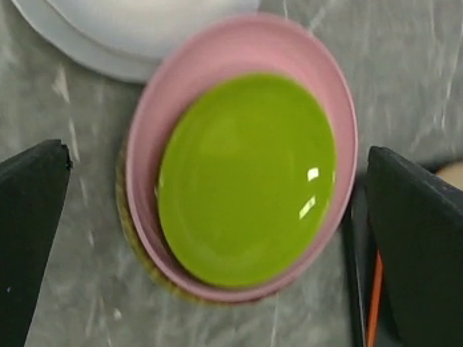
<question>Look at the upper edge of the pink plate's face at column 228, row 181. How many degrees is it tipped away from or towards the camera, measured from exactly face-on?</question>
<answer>8° towards</answer>
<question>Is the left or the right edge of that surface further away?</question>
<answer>Right</answer>
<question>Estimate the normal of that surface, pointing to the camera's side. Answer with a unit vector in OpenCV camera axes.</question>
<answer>x=0.59, y=0.11, z=-0.80</answer>
